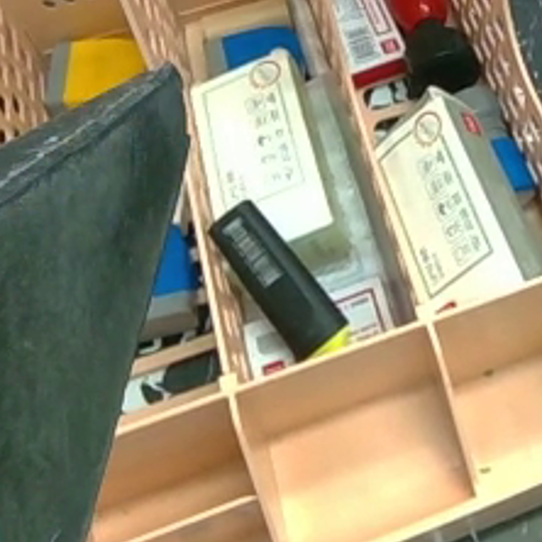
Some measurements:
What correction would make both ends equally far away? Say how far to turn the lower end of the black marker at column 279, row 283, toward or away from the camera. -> turn it away from the camera by 1 deg
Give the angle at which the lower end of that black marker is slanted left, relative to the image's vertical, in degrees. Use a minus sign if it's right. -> -37
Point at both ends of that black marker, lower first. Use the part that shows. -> column 333, row 355 and column 226, row 212
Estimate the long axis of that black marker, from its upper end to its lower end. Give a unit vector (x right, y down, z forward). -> x=0.61, y=0.79, z=-0.04
